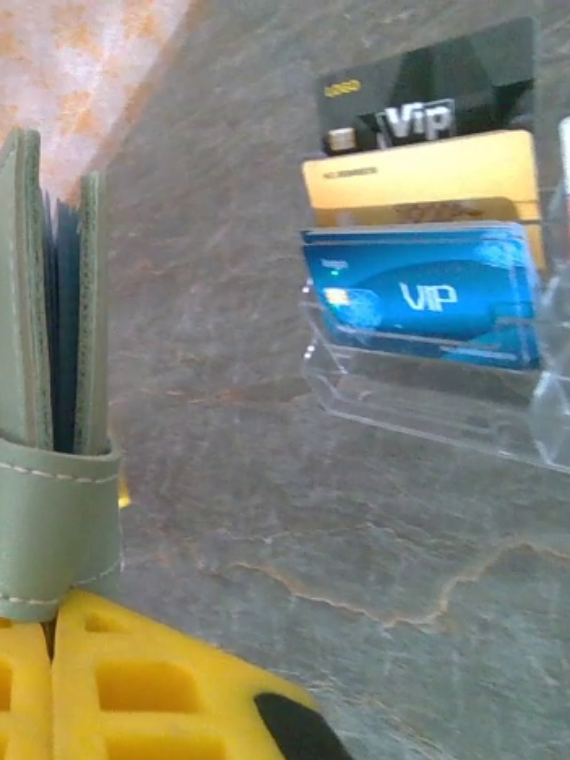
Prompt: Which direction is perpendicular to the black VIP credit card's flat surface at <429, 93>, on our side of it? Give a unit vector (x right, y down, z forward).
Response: (-0.66, 0.35, -0.67)

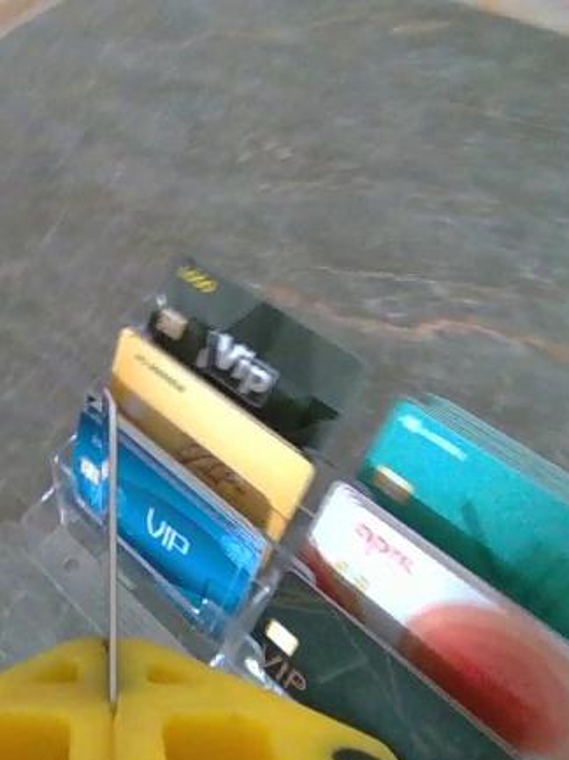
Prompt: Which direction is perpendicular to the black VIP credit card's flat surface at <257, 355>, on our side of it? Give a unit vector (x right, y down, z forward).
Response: (-0.45, 0.10, -0.89)

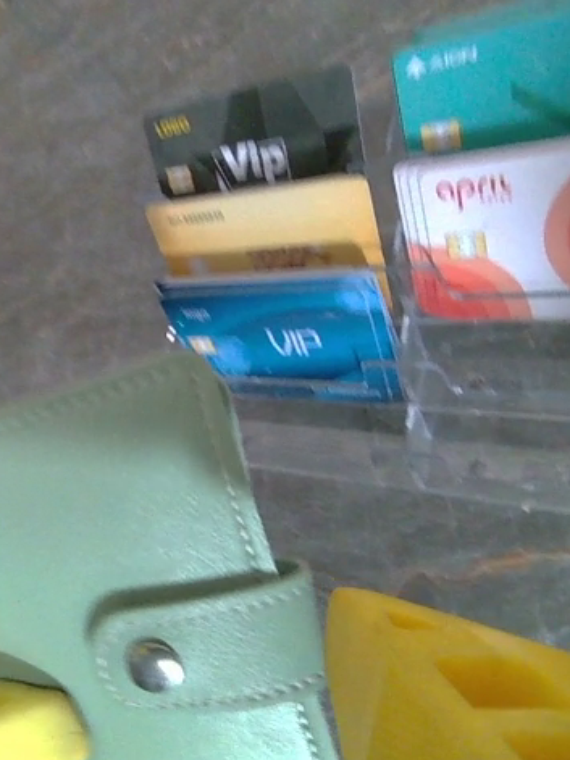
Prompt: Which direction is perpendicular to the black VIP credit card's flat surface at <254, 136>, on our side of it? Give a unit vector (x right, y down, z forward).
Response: (-0.41, 0.47, -0.78)

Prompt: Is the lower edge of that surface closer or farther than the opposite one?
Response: farther

